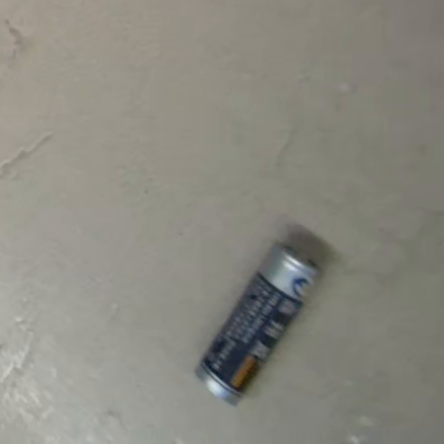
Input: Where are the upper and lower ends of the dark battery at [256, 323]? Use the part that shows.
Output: [299, 253] and [213, 392]
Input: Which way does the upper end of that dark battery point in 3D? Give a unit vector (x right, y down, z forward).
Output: [0.51, -0.83, -0.20]
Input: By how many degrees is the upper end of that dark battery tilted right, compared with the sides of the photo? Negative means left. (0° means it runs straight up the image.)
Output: 32
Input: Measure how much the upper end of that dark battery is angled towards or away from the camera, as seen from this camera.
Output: Towards the camera by 15 degrees.
